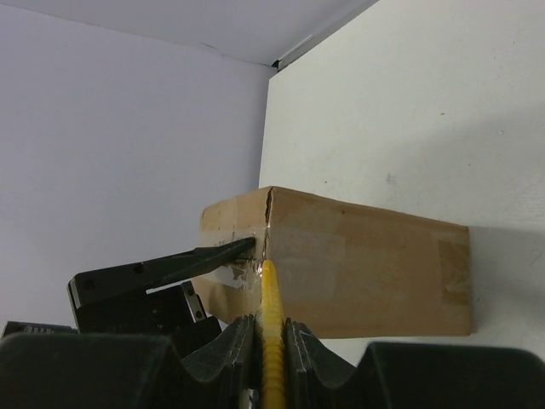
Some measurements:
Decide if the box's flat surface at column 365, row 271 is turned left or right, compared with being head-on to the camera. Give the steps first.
Normal (right, down, forward): x=0.44, y=-0.07, z=-0.89
Result: right
